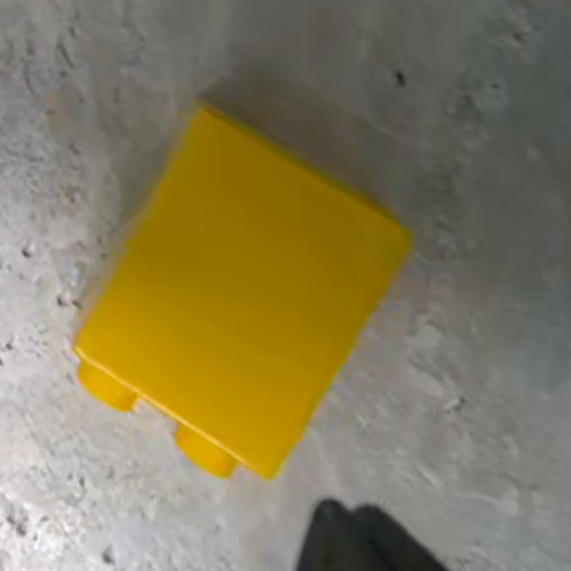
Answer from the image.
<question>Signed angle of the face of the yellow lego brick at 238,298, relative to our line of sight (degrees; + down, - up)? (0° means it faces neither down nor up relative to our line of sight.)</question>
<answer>13</answer>
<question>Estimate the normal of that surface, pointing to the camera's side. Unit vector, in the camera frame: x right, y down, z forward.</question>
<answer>[0.17, 0.21, -0.96]</answer>
